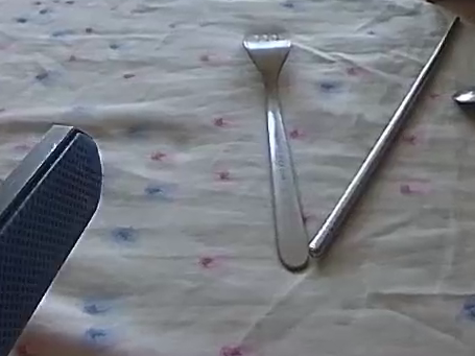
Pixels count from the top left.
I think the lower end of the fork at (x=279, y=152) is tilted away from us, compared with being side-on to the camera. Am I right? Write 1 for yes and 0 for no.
0
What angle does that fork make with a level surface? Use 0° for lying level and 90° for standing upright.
3°
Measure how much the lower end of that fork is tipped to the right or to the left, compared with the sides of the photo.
7° right
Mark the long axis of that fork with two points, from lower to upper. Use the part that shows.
(x=295, y=271) and (x=265, y=33)
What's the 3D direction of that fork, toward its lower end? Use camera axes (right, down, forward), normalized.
[0.03, 0.72, -0.69]
